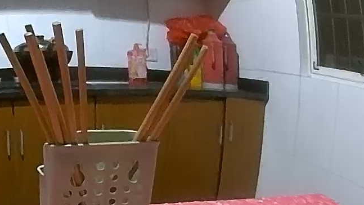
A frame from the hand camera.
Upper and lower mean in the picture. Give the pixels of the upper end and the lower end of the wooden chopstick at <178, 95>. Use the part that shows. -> <205, 45> and <148, 144>
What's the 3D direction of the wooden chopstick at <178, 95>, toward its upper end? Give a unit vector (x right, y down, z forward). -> [0.54, -0.83, -0.16]
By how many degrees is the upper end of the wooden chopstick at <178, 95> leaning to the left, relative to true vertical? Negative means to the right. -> -28
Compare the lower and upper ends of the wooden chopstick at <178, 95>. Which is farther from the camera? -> lower
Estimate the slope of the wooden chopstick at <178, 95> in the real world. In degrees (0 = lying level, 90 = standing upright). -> 61°
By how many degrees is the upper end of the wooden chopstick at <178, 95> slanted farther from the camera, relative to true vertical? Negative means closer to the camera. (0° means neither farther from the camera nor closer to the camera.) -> -7
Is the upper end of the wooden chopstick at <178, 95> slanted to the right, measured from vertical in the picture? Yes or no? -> yes
